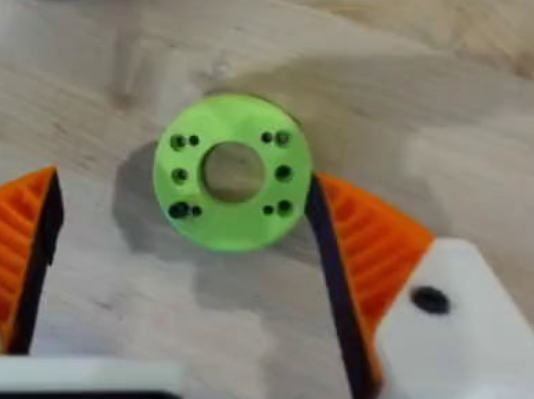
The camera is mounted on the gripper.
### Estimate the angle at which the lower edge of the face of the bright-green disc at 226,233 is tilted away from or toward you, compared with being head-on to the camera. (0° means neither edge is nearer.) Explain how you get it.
Normal (right, down, forward): [0.01, 0.14, -0.99]
Result: 12 deg away from me

